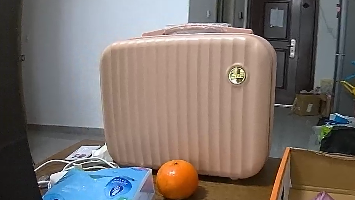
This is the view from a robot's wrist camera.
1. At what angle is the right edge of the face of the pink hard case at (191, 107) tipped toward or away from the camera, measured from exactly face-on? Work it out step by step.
Normal (right, down, forward): x=-0.39, y=0.17, z=-0.90
Result: toward by 21°
